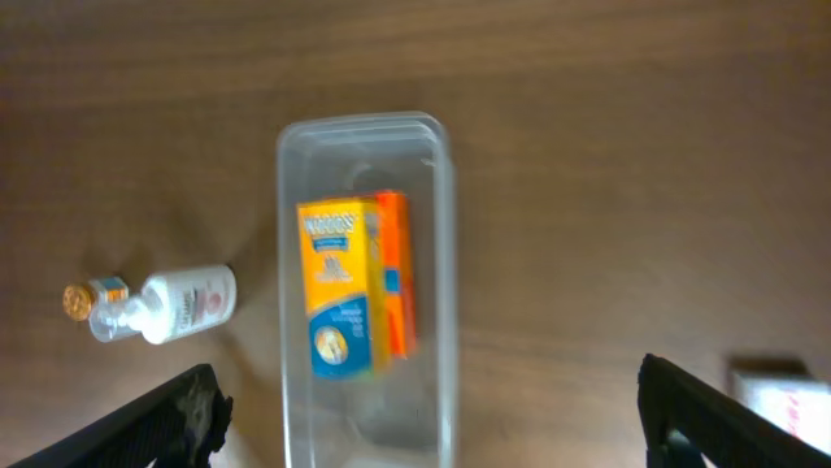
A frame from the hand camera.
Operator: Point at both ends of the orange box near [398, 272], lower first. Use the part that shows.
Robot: [405, 356] and [391, 190]
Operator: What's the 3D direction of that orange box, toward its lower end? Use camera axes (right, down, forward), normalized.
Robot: x=0.08, y=0.99, z=0.10
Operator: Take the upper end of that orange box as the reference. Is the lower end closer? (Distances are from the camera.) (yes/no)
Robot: No
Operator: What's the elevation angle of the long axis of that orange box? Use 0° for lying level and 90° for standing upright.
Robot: 6°
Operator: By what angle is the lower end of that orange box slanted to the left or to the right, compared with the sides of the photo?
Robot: Right by 5°
